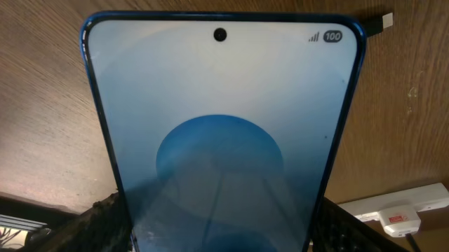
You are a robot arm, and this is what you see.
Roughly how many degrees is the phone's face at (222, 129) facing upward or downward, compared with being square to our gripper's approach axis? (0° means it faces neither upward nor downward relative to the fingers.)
0 degrees
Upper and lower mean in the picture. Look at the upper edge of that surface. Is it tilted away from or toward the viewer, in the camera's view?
toward the viewer
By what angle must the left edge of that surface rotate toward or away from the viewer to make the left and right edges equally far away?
turn it 2 degrees toward the viewer
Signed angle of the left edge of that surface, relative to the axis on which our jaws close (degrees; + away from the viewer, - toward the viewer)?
1
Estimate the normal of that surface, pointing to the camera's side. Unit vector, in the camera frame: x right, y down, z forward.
[-0.03, 0.45, -0.89]
